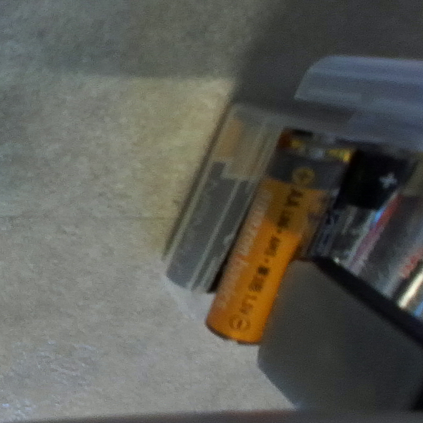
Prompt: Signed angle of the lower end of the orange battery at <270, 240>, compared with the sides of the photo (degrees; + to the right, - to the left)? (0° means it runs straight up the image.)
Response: -25

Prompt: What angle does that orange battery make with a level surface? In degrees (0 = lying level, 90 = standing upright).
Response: 2 deg

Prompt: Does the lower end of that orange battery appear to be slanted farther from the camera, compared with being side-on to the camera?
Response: Yes

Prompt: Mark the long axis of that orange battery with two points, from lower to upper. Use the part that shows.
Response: <225, 337> and <320, 135>

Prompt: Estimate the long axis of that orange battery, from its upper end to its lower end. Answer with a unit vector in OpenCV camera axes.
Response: [-0.32, 0.92, 0.25]

